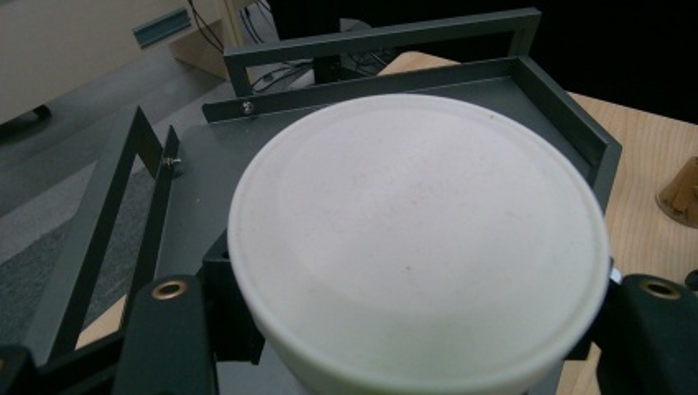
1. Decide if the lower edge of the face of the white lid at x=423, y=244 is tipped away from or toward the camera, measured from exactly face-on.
Toward
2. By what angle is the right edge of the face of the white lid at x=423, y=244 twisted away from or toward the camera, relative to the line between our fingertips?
1° toward
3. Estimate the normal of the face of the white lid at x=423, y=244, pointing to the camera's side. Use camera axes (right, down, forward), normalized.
x=-0.01, y=-0.63, z=-0.78
